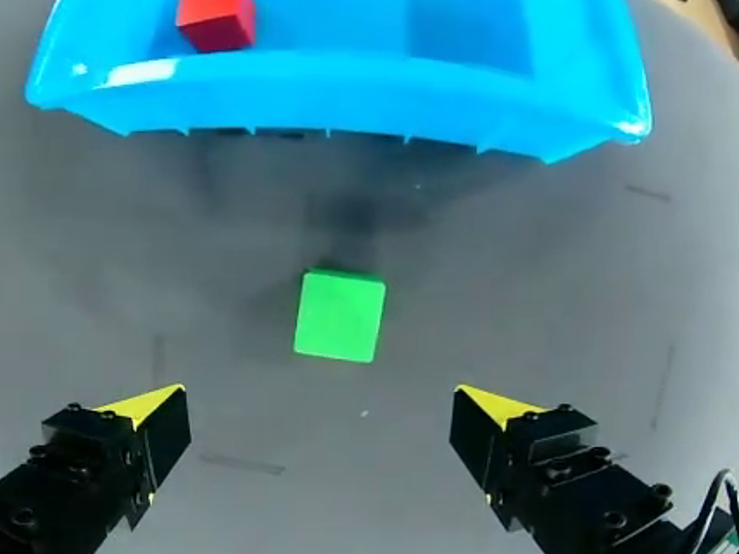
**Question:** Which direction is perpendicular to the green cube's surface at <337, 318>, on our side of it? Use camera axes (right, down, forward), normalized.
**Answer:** x=0.09, y=0.07, z=-0.99

